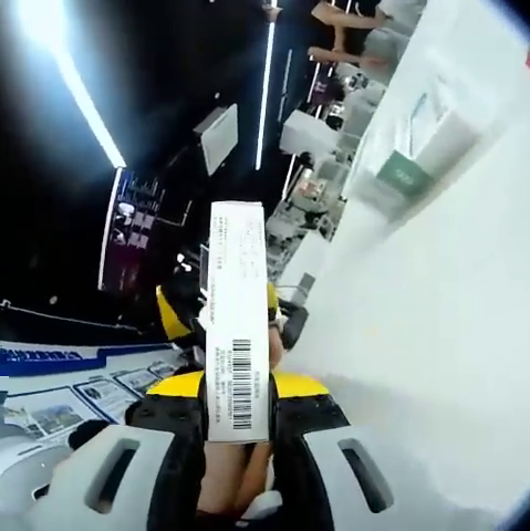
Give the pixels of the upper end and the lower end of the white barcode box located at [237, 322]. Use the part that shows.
[236, 201] and [238, 442]

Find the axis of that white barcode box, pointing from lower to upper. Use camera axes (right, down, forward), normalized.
[-0.05, -0.93, 0.38]

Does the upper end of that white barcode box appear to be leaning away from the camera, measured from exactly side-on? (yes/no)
yes

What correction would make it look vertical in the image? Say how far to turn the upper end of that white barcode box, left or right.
0 degrees

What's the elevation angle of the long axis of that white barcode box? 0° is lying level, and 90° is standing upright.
29 degrees

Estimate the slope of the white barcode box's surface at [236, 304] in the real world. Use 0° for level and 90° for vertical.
90 degrees

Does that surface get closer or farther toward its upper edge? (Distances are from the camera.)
farther

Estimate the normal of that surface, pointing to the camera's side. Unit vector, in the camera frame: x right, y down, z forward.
[0.13, -0.37, -0.92]

